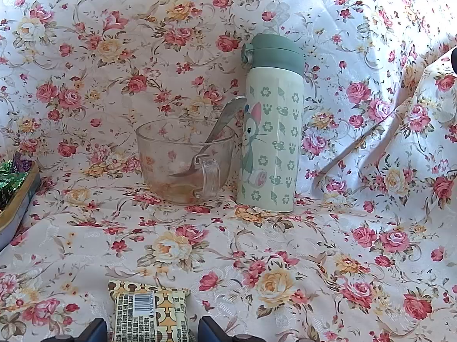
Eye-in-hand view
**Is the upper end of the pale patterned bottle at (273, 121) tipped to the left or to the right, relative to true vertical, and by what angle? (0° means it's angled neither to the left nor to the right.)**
Left by 4 degrees

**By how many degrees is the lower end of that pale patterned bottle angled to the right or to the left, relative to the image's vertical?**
Left by 2 degrees

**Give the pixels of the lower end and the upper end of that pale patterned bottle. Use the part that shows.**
(266, 210) and (272, 34)

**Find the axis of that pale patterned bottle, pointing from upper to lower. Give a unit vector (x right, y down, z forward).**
[-0.08, 0.99, 0.09]

